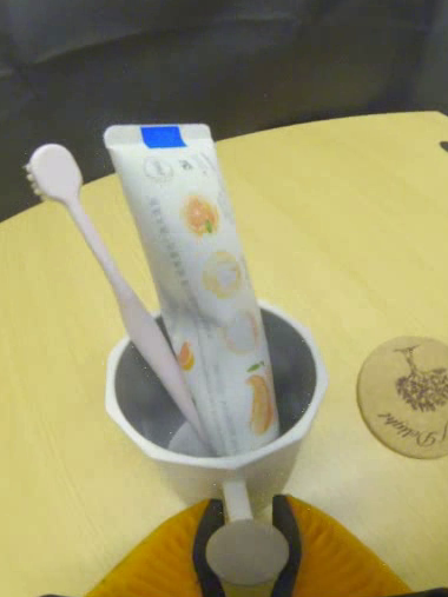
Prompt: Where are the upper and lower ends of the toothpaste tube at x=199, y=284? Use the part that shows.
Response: x=160, y=115 and x=242, y=453

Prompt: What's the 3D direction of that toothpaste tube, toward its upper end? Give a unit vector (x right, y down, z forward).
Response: (-0.19, -0.96, -0.19)

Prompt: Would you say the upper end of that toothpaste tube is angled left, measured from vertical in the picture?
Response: Yep.

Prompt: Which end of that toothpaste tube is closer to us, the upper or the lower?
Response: Upper.

